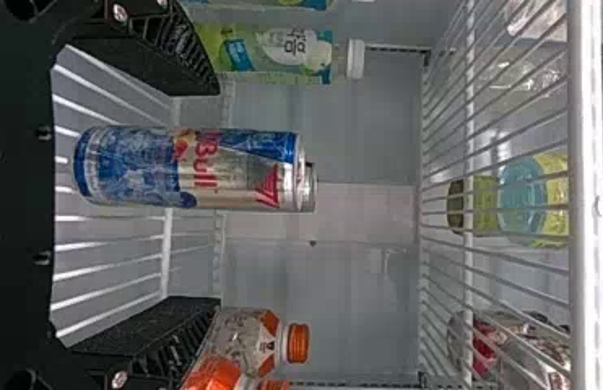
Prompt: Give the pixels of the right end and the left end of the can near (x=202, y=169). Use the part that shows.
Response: (x=304, y=171) and (x=73, y=167)

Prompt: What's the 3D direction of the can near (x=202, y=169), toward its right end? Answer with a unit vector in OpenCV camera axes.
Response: [1.00, 0.01, -0.04]

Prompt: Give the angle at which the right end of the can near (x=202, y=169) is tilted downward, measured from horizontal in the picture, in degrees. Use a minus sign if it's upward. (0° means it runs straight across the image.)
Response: 1

